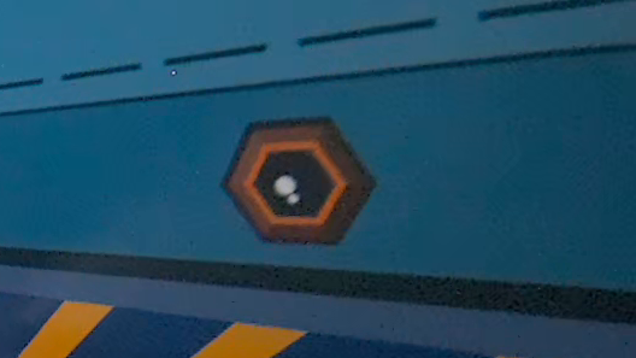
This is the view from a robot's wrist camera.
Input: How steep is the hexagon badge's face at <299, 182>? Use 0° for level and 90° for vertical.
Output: 89°
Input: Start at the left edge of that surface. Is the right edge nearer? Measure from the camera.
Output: Yep
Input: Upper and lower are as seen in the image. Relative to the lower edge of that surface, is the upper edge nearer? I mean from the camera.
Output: Yep
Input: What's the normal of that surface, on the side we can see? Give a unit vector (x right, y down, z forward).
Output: x=-0.59, y=0.49, z=-0.64
